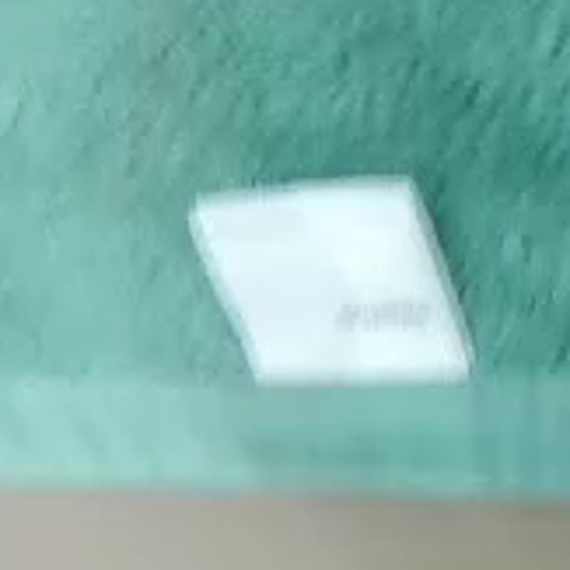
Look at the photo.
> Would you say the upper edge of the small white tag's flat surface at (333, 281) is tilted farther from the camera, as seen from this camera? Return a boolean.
false
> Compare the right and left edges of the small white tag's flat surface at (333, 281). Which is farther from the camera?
left
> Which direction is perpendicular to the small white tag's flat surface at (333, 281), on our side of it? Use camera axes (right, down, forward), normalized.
[-0.38, 0.33, -0.87]
